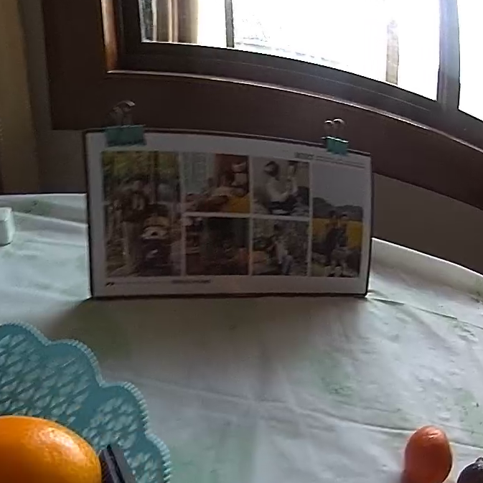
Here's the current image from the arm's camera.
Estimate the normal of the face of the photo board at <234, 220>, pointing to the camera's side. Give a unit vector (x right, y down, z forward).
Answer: x=0.40, y=0.11, z=-0.91
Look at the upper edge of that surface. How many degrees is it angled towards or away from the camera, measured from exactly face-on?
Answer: 4° towards
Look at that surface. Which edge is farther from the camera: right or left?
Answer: right
